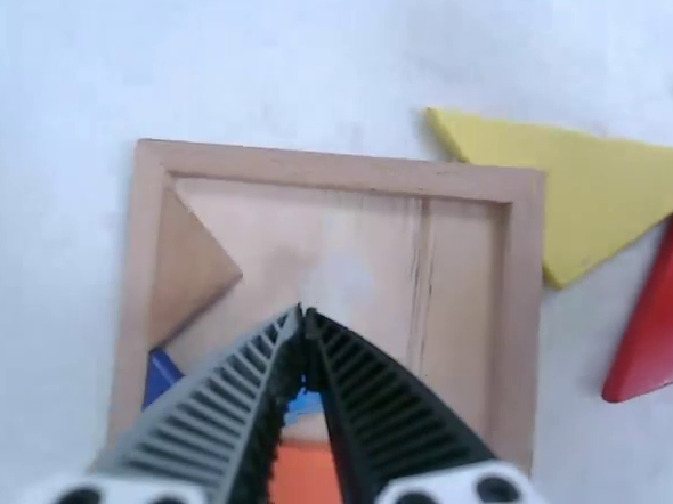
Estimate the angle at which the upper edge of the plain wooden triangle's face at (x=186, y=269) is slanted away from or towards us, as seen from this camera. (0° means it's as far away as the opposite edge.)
2 deg away
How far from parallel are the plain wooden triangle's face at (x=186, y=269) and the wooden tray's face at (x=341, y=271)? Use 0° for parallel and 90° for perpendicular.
1 deg
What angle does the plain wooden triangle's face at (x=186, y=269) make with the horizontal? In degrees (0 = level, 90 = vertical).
1 deg
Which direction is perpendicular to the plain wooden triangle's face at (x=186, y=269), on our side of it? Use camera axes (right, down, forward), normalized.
[-0.05, -0.06, -1.00]
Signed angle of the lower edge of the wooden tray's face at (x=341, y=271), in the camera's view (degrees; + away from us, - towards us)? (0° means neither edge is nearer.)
0
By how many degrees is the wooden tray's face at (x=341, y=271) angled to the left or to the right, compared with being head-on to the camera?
3 deg left
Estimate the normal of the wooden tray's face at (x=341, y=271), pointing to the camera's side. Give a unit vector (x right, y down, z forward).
[-0.06, -0.03, -1.00]
